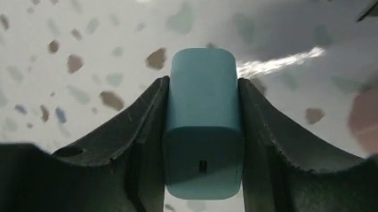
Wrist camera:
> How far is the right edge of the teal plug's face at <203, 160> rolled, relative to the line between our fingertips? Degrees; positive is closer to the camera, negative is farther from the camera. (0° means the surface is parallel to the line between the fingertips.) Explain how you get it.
Normal (right, down, forward): (-0.03, 0.64, -0.76)
Line between the fingertips: (1.00, 0.01, -0.05)
Result: -1
